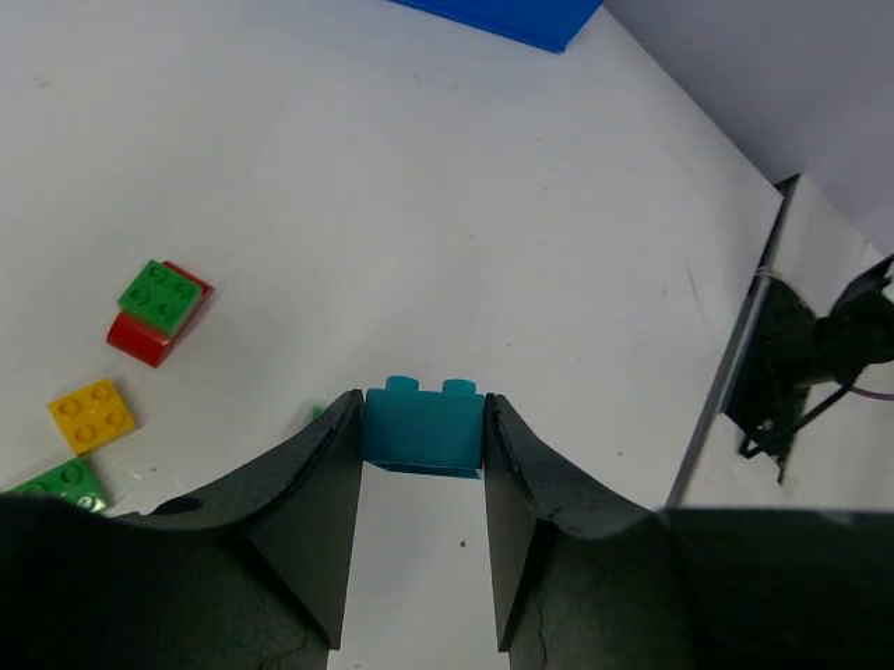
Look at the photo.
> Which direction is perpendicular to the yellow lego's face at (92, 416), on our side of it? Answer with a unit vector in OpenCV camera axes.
x=0.41, y=-0.27, z=-0.87
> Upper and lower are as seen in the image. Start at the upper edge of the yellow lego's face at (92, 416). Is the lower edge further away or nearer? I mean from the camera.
nearer
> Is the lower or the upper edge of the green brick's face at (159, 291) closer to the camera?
the lower edge
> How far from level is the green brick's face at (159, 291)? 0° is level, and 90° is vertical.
2°
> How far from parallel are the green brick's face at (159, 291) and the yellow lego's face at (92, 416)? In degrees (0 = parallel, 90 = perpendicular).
3°
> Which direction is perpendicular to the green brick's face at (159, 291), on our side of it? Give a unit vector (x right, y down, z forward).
x=0.45, y=-0.26, z=-0.85
